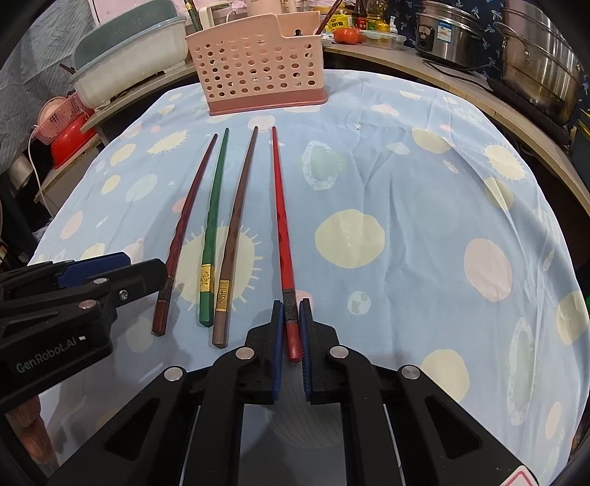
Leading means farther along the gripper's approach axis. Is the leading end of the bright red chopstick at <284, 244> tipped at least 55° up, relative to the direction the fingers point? Nope.
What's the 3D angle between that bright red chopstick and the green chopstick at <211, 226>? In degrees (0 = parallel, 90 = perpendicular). 2°.
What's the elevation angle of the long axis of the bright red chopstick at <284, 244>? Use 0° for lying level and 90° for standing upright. 2°.
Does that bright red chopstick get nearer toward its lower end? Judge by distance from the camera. Yep.
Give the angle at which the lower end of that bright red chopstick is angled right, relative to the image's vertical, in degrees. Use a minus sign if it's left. 5
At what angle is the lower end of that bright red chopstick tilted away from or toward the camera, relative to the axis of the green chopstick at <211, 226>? 0°.
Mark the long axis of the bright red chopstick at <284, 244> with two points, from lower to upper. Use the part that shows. <295, 362> and <273, 126>
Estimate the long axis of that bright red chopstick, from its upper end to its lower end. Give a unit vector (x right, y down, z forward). (0.10, 0.80, -0.60)
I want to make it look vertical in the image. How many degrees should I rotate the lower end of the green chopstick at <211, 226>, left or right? Turn it right by 6°.
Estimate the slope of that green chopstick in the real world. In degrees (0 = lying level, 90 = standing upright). 1°.
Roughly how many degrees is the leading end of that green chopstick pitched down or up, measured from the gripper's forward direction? Up by 41°.
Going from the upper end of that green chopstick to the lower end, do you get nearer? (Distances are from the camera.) Yep.
